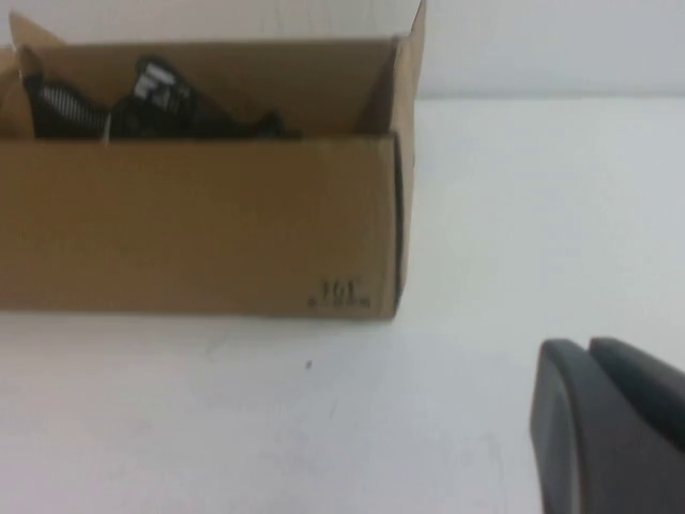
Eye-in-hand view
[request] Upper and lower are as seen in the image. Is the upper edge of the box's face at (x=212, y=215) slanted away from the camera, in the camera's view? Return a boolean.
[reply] False
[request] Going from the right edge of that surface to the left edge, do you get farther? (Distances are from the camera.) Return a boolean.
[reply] True
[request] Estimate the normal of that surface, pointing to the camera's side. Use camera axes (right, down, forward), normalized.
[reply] x=-0.10, y=0.60, z=-0.80
